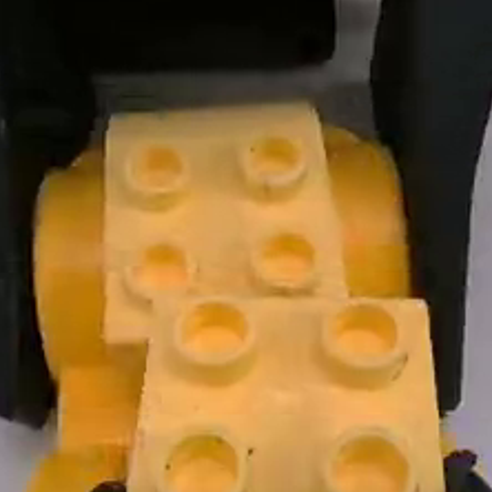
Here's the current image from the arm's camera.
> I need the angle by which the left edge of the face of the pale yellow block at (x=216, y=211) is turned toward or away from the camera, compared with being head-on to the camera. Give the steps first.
Normal (right, down, forward): x=-0.06, y=-0.49, z=-0.87
Result: 6 deg away from the camera
